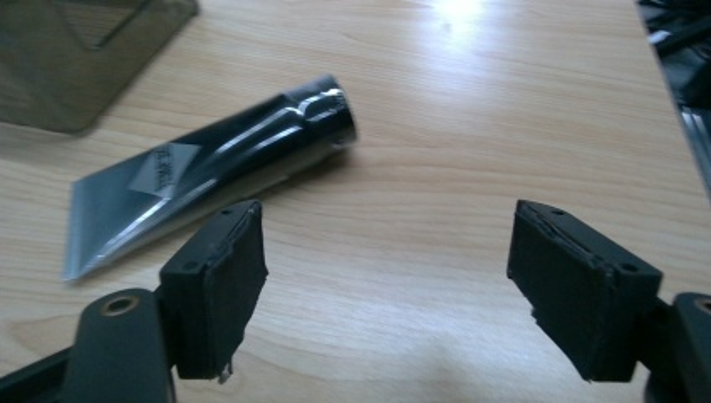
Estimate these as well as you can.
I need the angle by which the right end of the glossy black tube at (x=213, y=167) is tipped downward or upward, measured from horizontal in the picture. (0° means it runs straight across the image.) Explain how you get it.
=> Ends: right (x=348, y=103); left (x=41, y=248)
Result: 25° up
